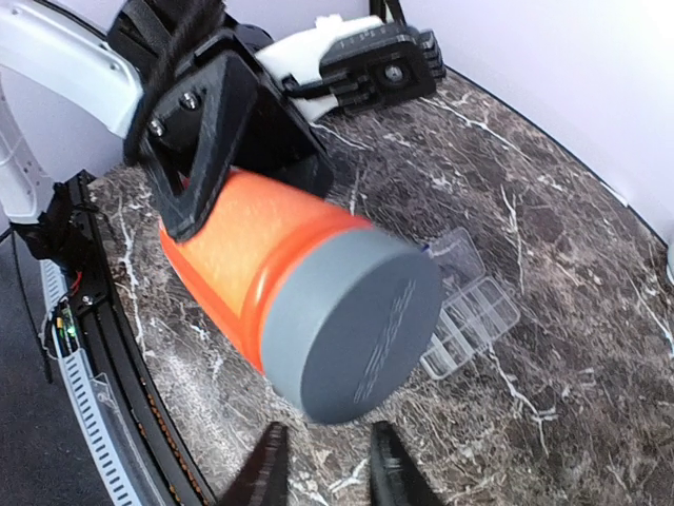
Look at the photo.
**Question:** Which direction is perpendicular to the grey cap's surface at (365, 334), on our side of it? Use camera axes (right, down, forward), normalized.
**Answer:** x=0.64, y=0.31, z=-0.71

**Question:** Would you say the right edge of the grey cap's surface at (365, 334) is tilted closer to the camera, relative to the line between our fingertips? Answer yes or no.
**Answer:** No.

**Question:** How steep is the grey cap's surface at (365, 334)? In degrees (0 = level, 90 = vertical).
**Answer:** 65 deg.

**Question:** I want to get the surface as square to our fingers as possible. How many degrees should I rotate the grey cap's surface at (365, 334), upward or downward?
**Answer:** Turn it down by 2 deg.

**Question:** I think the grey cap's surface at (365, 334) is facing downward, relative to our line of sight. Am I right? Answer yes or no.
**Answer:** Yes.

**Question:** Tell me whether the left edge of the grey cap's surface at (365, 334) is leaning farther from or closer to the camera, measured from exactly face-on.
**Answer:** Closer.

